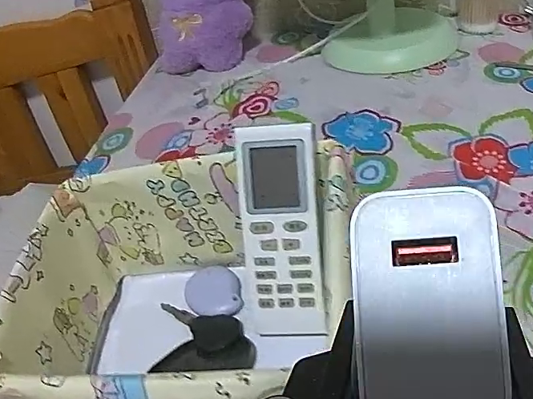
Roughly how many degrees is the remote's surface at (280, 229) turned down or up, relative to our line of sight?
down by 12 deg
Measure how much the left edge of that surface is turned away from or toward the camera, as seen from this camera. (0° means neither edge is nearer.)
away from the camera by 12 deg
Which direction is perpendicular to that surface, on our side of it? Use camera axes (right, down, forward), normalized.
(-0.24, 0.14, -0.96)
